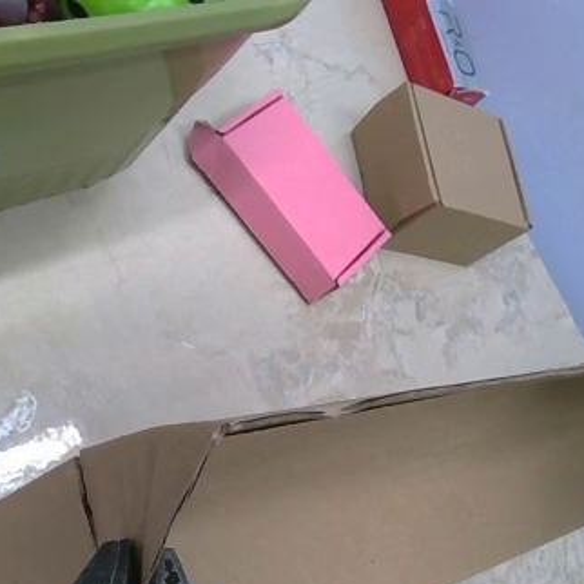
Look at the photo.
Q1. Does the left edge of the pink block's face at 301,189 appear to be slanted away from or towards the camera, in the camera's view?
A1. Towards the camera.

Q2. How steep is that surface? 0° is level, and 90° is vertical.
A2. 0°.

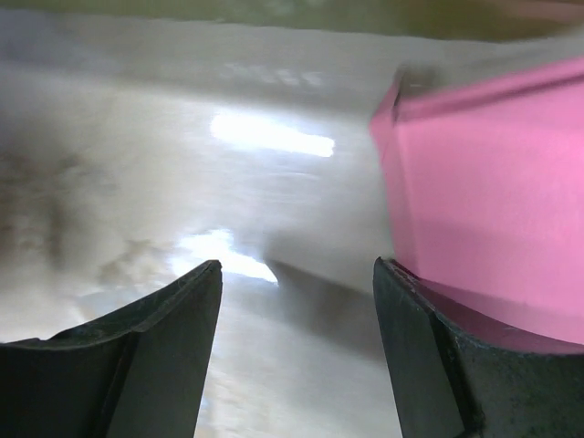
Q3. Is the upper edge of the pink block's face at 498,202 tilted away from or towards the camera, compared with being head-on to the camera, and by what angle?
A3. Towards the camera by 5°.

